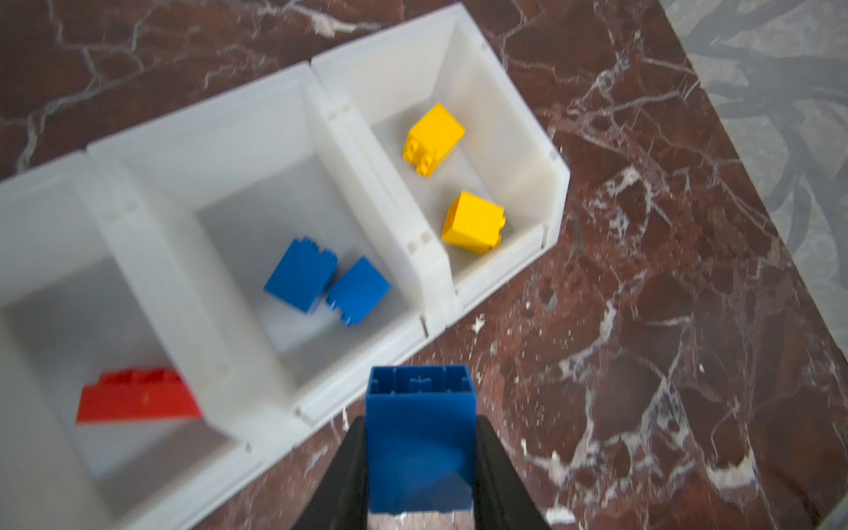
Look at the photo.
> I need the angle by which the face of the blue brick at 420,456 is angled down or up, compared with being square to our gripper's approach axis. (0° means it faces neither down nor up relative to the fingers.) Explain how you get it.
Normal (right, down, forward): [0.07, 0.13, -0.99]
Fingers: [-0.02, -0.45, 0.89]
Result: up by 19 degrees
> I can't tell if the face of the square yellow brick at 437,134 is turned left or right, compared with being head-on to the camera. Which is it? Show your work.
Normal (right, down, forward): [0.23, -0.16, -0.96]
Result: right
